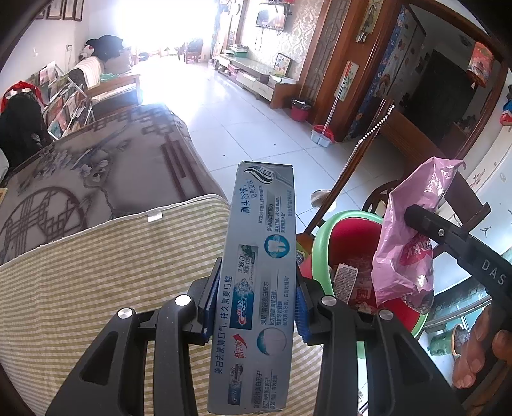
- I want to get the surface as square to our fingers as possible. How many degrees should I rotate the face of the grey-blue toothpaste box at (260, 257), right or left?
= Turn it 7° left
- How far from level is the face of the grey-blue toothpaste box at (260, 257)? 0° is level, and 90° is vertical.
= 7°
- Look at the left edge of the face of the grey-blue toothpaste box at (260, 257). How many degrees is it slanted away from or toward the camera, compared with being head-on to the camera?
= 7° toward
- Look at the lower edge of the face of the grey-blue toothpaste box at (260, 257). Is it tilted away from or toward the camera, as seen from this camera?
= Toward
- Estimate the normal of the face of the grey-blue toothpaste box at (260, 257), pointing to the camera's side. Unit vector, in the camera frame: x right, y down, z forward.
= (0.10, -0.51, -0.85)
